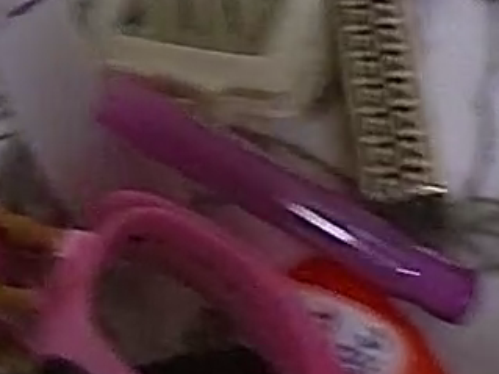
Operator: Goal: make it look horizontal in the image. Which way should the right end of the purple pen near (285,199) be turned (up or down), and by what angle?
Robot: Turn it 30 deg up
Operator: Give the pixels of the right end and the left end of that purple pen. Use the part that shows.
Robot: (472,305) and (101,90)
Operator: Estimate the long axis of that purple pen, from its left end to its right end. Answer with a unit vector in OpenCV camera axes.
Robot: [0.87, 0.50, -0.03]
